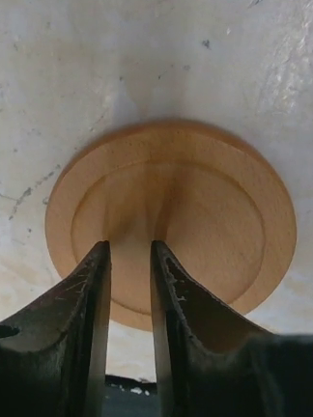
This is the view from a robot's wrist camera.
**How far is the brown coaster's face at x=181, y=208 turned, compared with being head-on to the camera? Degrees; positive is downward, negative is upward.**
31

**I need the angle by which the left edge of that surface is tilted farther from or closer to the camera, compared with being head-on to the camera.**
farther from the camera by 3°

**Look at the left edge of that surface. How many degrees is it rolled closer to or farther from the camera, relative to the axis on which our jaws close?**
farther from the camera by 7°

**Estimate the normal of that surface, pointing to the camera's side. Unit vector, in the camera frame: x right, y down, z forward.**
[-0.09, 0.52, -0.85]

